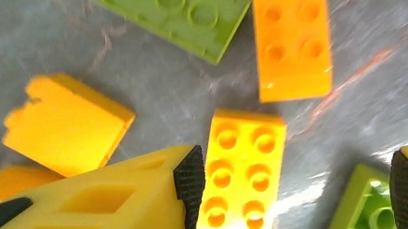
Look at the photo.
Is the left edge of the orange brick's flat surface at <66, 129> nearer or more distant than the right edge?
more distant
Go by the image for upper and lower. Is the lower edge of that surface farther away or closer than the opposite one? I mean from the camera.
farther away
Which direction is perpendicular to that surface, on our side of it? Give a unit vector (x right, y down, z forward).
x=-0.11, y=0.22, z=-0.97
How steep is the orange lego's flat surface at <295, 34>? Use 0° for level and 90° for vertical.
1°
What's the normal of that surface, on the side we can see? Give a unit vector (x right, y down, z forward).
x=-0.12, y=0.20, z=-0.97
